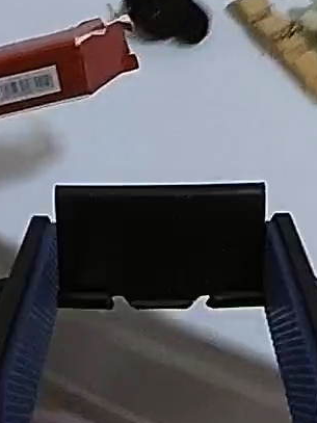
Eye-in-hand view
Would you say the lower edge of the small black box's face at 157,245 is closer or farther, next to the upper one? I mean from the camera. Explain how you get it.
Normal (right, down, forward): (-0.02, 0.23, -0.97)
Result: farther
